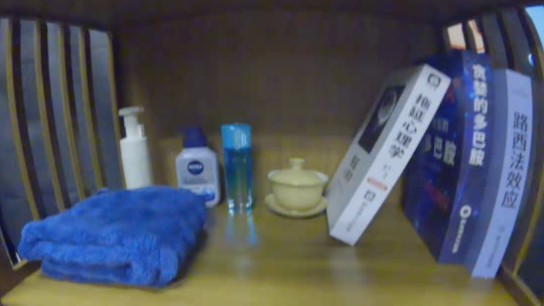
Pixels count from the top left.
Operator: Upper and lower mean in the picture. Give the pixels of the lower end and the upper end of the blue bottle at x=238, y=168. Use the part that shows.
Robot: x=241, y=214 and x=235, y=123
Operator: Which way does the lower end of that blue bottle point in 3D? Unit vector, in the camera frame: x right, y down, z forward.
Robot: [0.01, 0.96, 0.27]
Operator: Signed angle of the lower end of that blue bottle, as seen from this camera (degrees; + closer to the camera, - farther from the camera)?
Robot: -19
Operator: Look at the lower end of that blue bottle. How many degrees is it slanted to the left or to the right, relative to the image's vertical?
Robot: 4° to the right.
